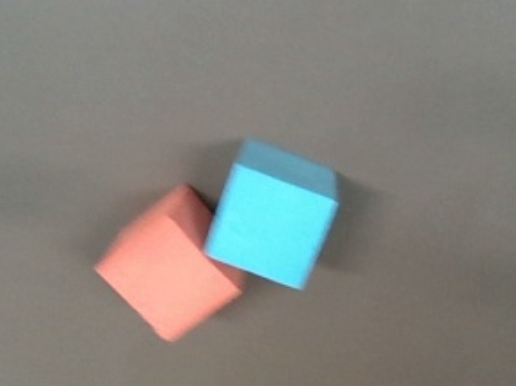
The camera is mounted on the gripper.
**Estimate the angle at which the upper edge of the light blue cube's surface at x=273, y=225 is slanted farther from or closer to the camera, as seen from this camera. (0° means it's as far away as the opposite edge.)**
closer to the camera by 20°

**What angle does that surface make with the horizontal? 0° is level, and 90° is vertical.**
0°

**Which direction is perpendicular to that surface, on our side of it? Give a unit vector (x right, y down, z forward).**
[-0.09, 0.30, -0.95]

